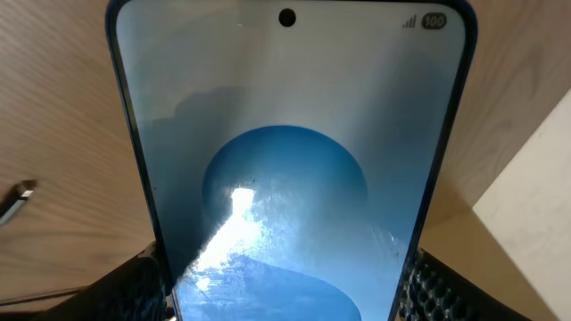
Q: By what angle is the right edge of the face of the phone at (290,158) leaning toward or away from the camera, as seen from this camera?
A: Toward the camera by 2 deg
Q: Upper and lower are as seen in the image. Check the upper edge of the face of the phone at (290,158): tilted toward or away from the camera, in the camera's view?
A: Toward the camera
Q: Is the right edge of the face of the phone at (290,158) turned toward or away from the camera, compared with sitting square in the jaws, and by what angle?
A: Toward the camera by 2 deg
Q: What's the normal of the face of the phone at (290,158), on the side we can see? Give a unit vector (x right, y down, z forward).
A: x=-0.04, y=0.43, z=-0.90
